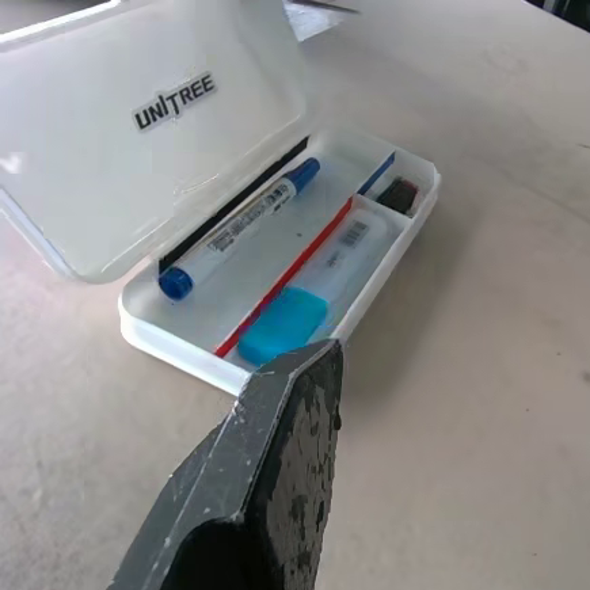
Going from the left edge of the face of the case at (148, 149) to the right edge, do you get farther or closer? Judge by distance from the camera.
Farther.
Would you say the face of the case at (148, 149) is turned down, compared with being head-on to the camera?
No.
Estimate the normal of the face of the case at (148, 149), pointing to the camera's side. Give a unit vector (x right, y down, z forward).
(0.75, -0.18, -0.64)
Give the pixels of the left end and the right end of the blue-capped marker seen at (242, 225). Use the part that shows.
(164, 293) and (317, 160)
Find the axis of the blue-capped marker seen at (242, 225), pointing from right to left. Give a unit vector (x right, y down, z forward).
(-0.50, 0.60, -0.62)
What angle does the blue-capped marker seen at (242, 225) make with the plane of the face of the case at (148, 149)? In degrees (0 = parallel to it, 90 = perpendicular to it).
5 deg.
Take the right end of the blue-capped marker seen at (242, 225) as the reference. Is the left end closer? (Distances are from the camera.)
Yes.
